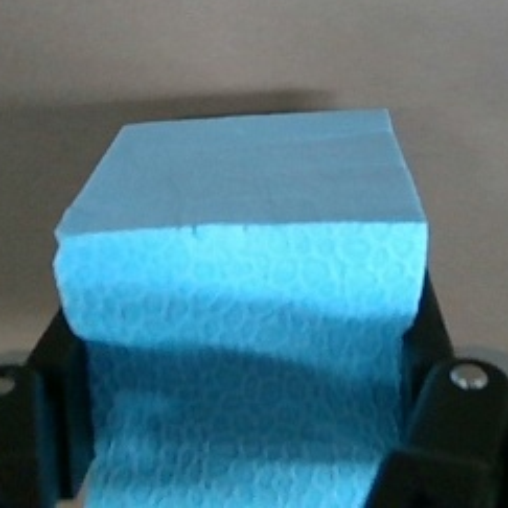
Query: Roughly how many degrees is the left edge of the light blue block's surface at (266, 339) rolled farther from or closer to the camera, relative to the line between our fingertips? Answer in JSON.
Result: {"direction": "closer", "degrees": 2}
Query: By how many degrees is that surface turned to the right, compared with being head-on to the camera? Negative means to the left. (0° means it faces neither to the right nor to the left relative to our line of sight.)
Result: 1
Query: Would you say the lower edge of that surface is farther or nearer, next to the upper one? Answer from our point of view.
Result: Farther.
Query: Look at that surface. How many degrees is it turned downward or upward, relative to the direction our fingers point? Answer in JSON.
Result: {"direction": "down", "degrees": 7}
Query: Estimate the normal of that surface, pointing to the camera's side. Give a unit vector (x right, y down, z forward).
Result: [-0.01, 0.50, -0.86]
